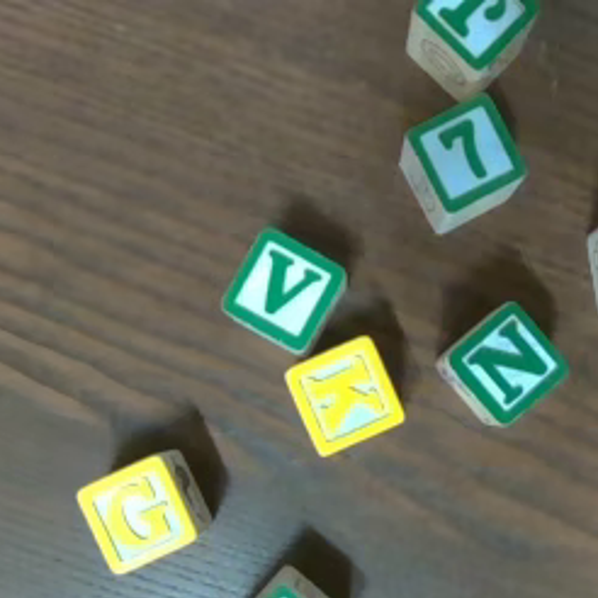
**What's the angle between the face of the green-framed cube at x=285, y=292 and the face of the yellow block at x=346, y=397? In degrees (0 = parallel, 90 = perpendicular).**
1 degree

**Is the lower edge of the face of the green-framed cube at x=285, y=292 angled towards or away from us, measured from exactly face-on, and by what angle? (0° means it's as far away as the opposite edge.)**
towards us by 8 degrees

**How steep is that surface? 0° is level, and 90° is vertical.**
1 degree

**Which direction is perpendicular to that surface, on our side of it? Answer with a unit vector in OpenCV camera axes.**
(-0.07, -0.13, -0.99)

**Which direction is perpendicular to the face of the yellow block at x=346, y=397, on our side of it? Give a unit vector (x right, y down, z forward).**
(-0.05, -0.12, -0.99)

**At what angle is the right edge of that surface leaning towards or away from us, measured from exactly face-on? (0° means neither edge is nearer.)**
0 degrees

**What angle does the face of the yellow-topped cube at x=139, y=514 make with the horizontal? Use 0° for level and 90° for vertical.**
0 degrees

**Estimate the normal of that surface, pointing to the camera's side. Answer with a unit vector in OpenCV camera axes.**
(-0.06, -0.13, -0.99)

